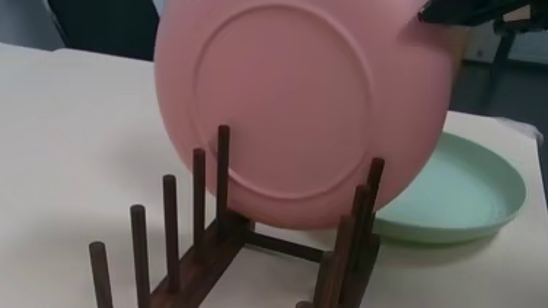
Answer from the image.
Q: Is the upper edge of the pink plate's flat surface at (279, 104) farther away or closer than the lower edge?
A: Closer.
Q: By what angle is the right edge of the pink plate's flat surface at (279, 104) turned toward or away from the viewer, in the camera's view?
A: 17° toward.
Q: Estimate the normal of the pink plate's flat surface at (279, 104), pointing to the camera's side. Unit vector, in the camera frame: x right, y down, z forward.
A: (-0.28, 0.40, -0.87)
